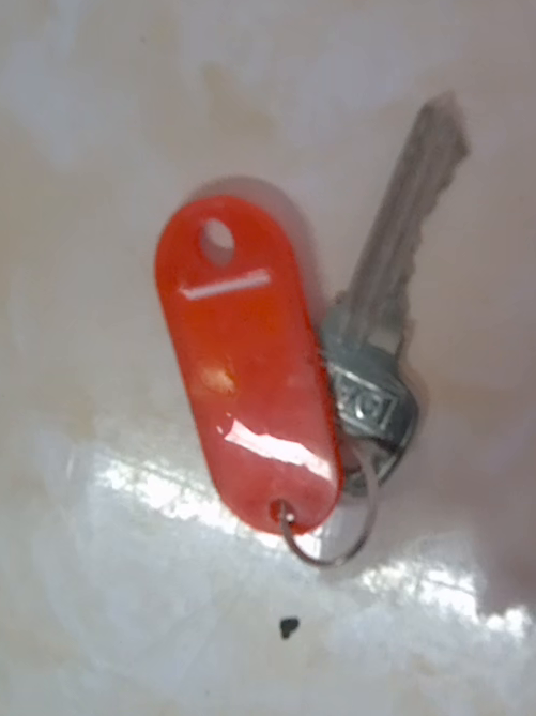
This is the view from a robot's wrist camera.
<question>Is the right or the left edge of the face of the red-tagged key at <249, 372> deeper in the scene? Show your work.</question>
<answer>Normal (right, down, forward): (-0.31, 0.27, -0.91)
Result: the left edge</answer>
